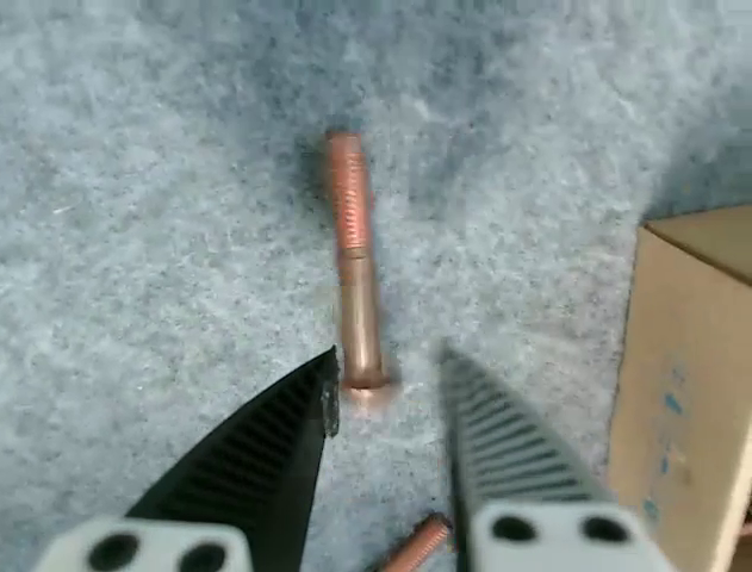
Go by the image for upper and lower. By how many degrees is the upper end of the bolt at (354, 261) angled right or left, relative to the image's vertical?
left by 5 degrees

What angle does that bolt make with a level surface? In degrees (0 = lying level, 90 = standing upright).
2 degrees

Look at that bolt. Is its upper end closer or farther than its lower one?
closer

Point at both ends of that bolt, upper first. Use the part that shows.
(343, 129) and (365, 389)

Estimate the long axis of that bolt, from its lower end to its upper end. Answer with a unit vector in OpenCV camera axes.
[-0.06, -0.89, -0.45]

